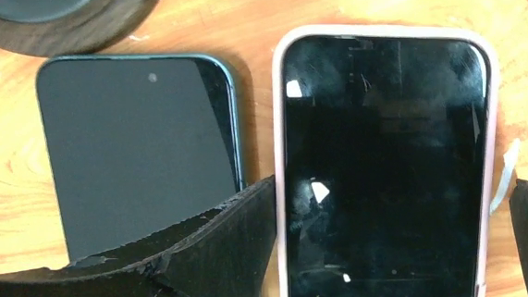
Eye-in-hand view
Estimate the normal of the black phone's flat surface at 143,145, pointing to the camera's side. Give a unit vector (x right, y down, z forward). [-0.34, 0.21, -0.92]
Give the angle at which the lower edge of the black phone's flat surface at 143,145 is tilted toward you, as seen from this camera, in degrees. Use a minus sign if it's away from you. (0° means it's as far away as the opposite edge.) -14
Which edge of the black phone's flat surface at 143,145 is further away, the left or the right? Left.
